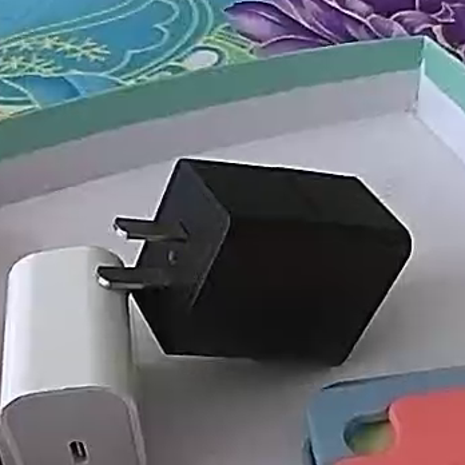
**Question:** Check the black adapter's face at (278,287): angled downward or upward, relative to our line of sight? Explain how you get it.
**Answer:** Normal (right, down, forward): (0.36, 0.57, -0.73)
Result: Downward.

